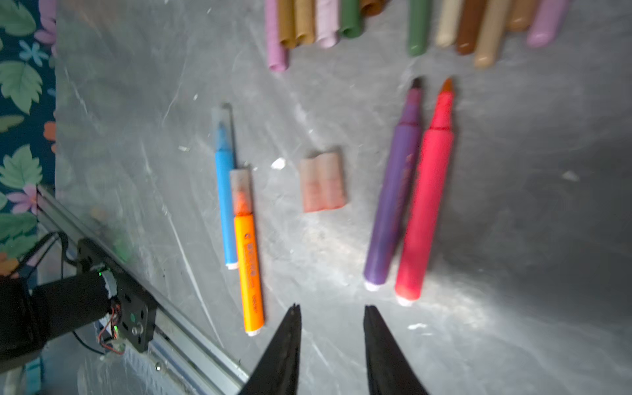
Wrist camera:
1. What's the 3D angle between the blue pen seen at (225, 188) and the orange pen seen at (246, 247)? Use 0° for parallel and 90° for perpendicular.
3°.
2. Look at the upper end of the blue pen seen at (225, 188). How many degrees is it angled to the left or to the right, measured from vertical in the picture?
3° left.
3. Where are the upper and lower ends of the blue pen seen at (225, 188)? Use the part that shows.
(221, 104) and (230, 270)
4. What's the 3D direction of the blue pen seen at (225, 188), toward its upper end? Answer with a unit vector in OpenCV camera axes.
[-0.06, -1.00, -0.01]
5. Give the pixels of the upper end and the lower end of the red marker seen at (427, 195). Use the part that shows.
(450, 78) and (405, 306)
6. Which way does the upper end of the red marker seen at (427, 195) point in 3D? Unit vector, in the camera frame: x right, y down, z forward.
[0.14, -0.98, -0.17]
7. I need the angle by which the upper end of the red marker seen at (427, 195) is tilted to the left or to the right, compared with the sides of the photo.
11° right.
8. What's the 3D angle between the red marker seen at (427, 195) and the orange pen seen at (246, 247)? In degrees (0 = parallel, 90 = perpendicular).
15°.
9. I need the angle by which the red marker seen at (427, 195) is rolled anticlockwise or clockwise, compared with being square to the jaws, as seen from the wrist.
9° clockwise.
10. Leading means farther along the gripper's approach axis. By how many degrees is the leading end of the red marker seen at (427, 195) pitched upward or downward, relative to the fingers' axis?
71° up.
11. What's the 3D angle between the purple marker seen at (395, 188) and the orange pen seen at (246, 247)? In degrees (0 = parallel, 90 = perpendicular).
18°.
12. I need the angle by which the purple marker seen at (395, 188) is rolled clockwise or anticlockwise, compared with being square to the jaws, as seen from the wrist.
12° clockwise.
